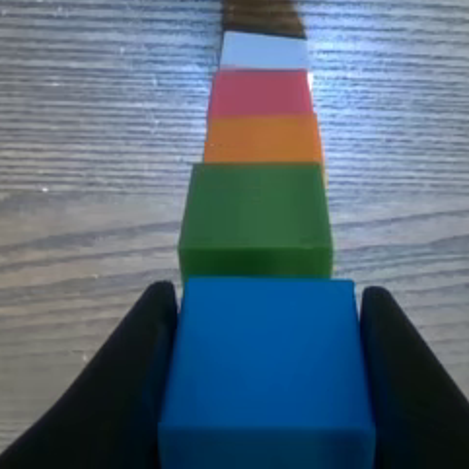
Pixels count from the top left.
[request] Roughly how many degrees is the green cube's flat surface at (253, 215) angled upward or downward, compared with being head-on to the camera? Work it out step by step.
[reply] Normal (right, down, forward): x=-0.03, y=-0.78, z=-0.63
Result: Upward by 53 degrees.
